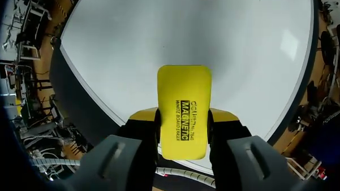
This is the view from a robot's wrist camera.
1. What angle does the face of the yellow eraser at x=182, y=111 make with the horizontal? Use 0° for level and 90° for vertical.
5°.
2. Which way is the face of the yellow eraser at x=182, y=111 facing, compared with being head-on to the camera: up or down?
Down.
